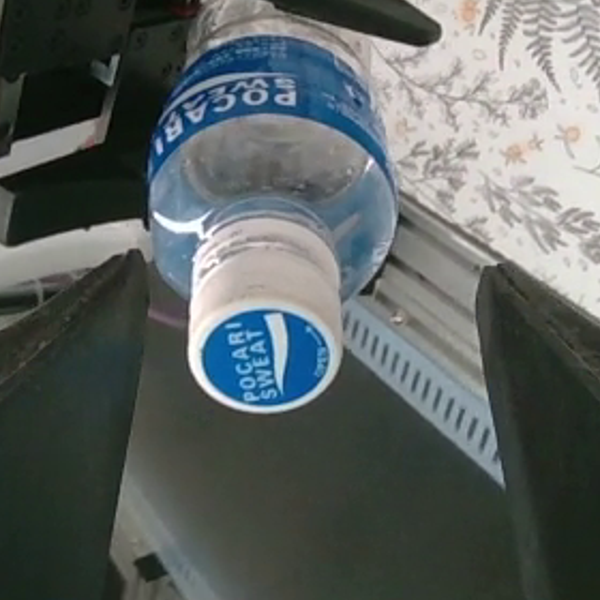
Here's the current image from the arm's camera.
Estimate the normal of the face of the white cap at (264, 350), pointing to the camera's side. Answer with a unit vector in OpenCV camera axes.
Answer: (0.00, 0.57, -0.82)
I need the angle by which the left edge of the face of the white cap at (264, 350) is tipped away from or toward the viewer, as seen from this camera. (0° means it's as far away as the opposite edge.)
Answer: 3 degrees away
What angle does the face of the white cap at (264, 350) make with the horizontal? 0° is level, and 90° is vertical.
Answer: 54 degrees
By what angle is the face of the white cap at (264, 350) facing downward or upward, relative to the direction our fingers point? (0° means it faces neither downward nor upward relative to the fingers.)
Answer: 24 degrees up
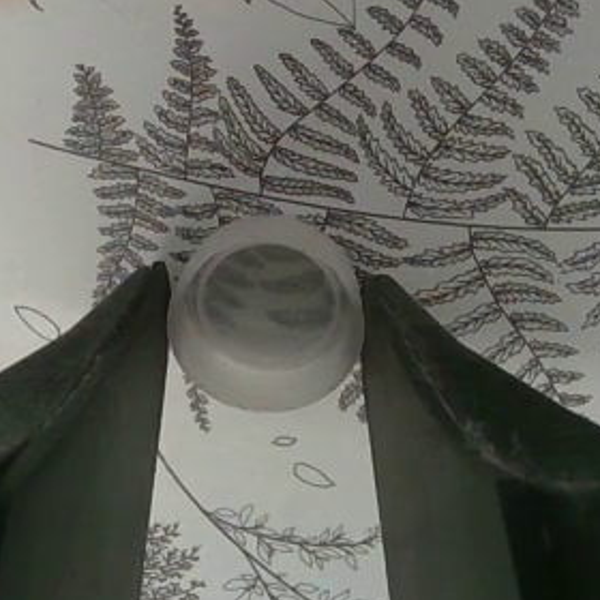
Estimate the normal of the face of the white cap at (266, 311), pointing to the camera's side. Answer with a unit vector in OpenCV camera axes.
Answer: (0.00, 0.14, -0.99)
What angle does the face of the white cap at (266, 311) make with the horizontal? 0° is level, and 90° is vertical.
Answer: 16 degrees
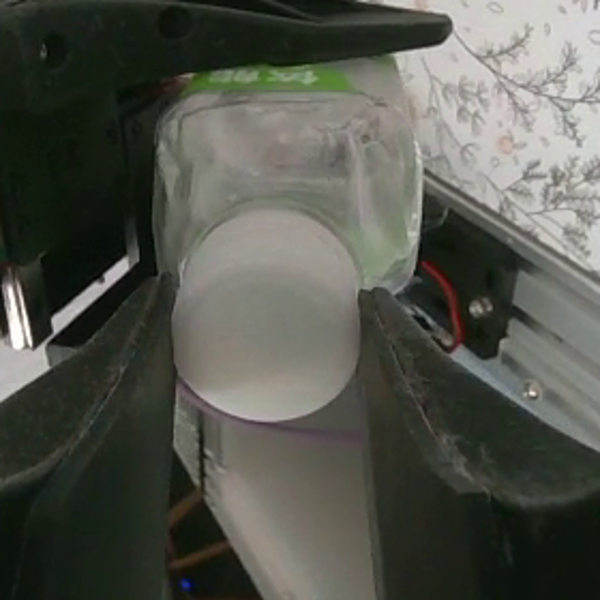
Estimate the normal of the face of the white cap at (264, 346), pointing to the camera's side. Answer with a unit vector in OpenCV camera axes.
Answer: (0.08, 0.40, -0.91)
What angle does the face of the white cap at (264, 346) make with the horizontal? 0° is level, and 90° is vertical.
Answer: 66 degrees
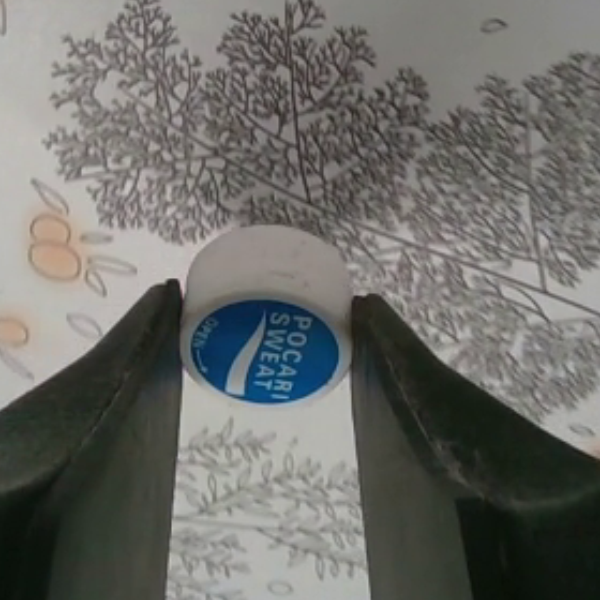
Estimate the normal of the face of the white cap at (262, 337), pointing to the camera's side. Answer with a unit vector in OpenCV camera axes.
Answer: (0.01, 0.64, -0.77)
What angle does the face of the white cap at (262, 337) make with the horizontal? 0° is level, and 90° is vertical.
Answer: 3 degrees
